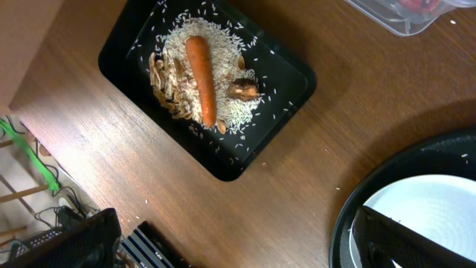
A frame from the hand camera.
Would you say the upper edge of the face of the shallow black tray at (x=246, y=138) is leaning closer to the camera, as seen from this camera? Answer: Yes
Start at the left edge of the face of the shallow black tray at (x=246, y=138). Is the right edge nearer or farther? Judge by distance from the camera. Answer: Nearer
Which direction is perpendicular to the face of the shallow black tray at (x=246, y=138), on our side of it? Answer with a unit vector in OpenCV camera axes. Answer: [-0.22, 0.16, -0.96]
